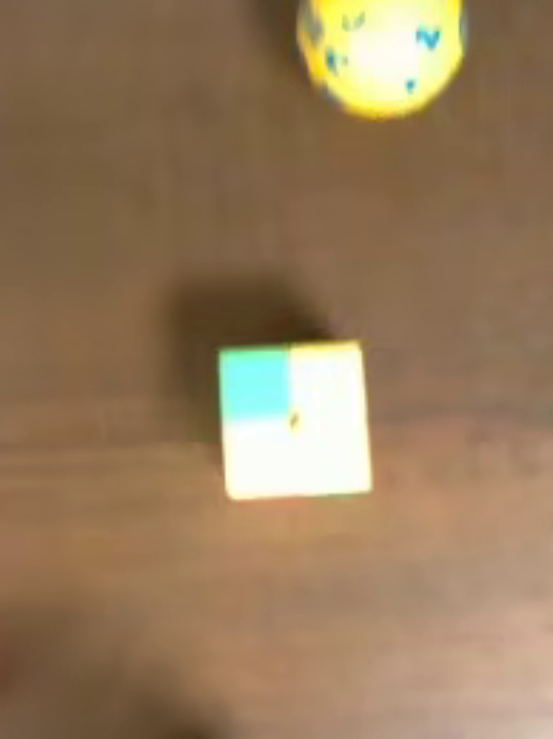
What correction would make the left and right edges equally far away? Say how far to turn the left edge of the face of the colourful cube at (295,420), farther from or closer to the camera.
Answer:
0 degrees
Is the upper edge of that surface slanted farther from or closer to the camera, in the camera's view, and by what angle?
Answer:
1 degree farther from the camera
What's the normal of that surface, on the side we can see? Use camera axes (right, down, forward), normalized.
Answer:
(-0.03, -0.06, -1.00)
